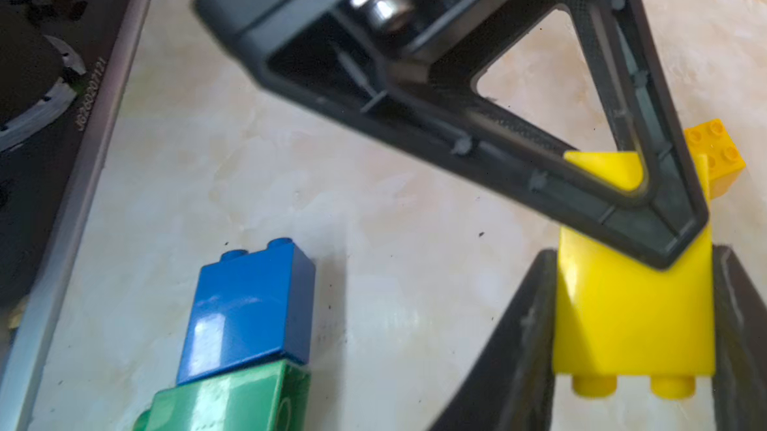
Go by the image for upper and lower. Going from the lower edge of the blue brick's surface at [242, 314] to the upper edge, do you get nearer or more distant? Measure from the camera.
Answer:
more distant
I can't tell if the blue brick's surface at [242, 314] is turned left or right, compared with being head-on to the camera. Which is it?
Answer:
left
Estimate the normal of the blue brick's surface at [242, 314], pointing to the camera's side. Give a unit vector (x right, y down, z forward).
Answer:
[-0.23, -0.38, -0.90]
